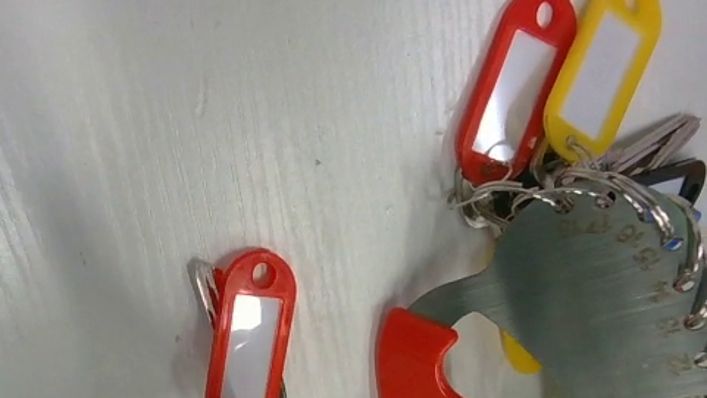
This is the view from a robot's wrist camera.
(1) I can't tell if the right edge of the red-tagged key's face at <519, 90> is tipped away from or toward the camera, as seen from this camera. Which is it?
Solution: Away.
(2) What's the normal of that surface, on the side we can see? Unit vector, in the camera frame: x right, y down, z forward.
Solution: (0.41, 0.16, -0.90)
